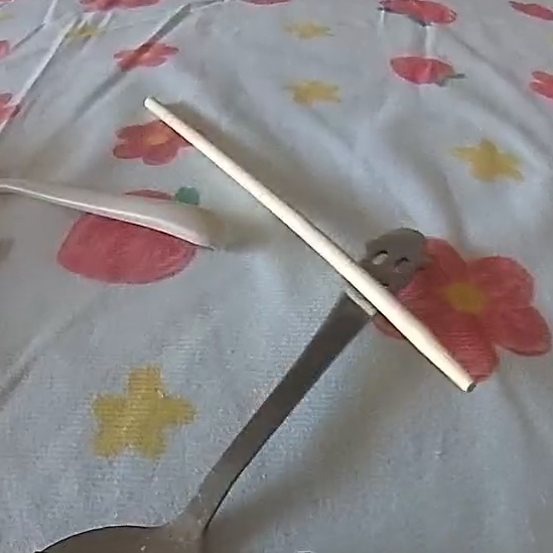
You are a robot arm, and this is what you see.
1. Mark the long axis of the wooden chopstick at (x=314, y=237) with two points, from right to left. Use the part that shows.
(x=470, y=390) and (x=144, y=99)
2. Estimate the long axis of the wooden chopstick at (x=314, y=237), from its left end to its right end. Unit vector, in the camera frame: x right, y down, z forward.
[0.54, 0.56, -0.62]
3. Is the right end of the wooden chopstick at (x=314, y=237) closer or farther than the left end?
closer
